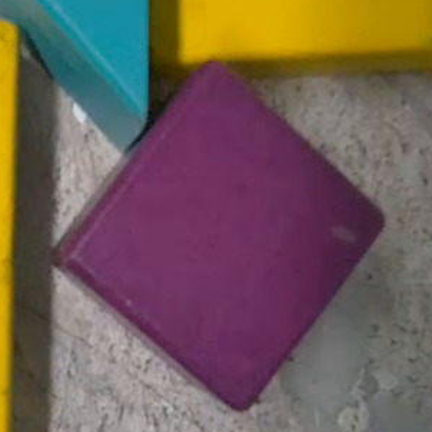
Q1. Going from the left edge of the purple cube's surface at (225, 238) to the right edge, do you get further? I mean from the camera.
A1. Yep.

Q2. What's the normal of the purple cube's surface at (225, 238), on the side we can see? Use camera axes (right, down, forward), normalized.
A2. [0.24, -0.09, -0.97]

